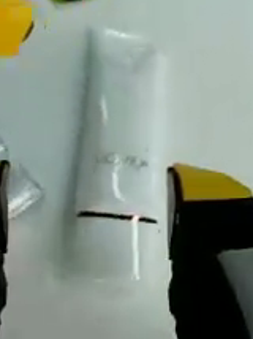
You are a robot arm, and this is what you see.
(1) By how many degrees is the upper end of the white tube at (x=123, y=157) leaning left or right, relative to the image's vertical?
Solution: 4 deg right
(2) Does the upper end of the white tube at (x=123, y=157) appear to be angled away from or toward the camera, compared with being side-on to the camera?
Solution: Away from the camera
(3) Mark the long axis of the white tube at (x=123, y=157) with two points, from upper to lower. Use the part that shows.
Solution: (x=130, y=31) and (x=111, y=281)
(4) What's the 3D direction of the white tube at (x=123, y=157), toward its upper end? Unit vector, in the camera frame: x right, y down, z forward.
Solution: [0.05, -0.86, 0.51]
